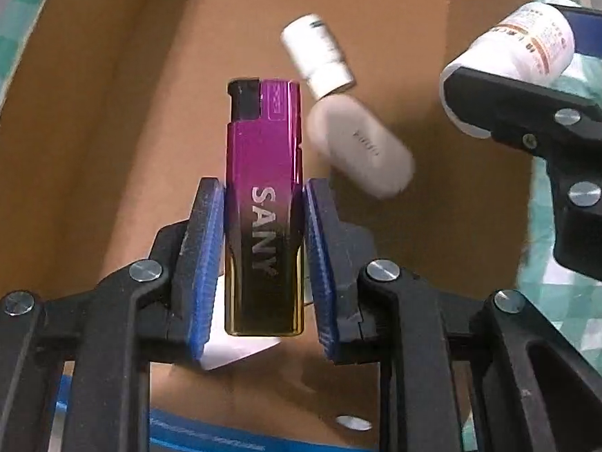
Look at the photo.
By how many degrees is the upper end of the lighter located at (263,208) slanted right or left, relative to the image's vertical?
0°

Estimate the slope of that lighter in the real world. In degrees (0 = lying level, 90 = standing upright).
9°

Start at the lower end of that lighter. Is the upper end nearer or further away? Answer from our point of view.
Nearer

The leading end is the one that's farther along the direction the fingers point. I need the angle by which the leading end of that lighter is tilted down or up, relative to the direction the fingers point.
Up by 65°

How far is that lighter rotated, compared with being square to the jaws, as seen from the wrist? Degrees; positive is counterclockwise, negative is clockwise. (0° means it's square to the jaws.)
0

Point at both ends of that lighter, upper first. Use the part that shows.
(263,79) and (263,335)

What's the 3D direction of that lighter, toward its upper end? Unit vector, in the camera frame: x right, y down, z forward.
[0.00, -0.98, -0.18]

